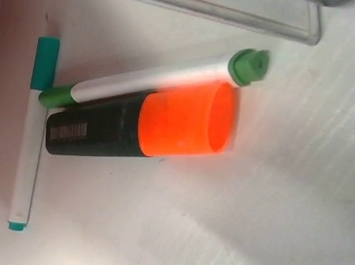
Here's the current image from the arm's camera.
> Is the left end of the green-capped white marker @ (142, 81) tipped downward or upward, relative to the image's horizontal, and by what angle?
9 degrees downward
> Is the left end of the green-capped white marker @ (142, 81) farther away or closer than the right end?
farther away
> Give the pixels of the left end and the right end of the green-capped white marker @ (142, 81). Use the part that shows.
(39, 98) and (268, 61)
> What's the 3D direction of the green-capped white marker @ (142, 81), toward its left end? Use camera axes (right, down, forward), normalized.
[-0.78, -0.02, 0.63]
